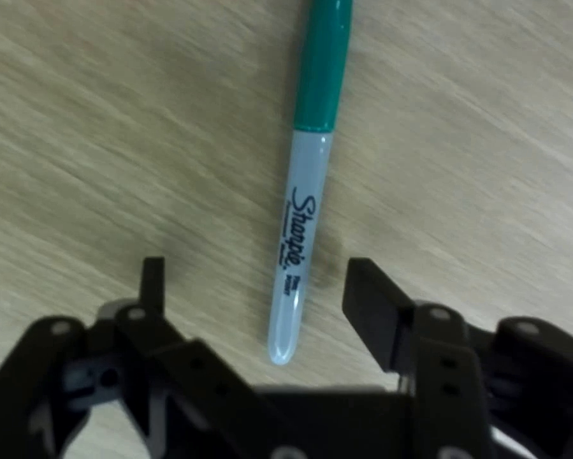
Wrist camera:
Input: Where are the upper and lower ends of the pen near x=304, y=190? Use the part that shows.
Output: x=332, y=0 and x=279, y=364
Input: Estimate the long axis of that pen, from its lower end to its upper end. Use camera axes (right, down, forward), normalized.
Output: (0.12, -0.94, -0.32)
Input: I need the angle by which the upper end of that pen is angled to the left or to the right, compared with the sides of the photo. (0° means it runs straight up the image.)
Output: right by 8 degrees
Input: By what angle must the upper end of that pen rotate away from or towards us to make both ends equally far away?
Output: turn it away from us by 16 degrees
